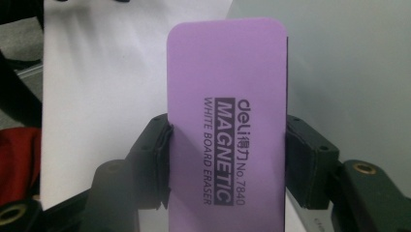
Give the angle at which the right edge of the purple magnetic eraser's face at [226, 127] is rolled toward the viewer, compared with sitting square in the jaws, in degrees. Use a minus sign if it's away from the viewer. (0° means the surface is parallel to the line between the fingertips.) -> 9
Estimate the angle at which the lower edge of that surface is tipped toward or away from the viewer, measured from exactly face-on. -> 4 deg away.
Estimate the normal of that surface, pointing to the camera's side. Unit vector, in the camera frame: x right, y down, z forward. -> [-0.15, 0.02, -0.99]
